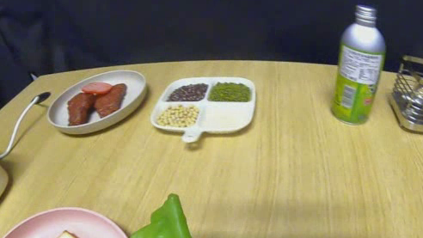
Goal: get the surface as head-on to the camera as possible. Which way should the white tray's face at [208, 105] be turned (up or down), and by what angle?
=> turn it down by 55 deg
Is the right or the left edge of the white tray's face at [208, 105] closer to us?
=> the right edge
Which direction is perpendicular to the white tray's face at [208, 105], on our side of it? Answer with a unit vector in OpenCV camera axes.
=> (-0.13, -0.78, -0.61)
